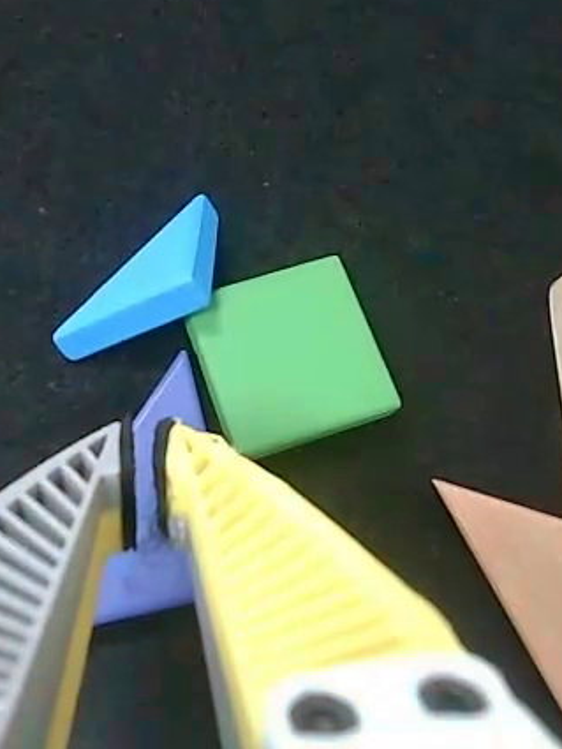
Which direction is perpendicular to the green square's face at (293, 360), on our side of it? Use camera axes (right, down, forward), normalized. [0.19, -0.26, -0.95]
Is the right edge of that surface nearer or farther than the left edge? Farther
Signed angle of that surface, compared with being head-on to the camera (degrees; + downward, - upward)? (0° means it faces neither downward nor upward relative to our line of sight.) -17
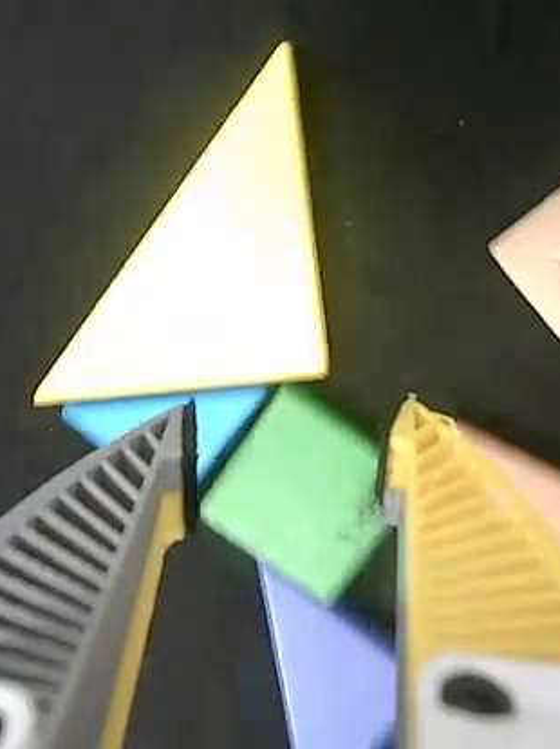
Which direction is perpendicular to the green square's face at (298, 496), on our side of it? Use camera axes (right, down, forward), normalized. [-0.11, 0.25, -0.96]
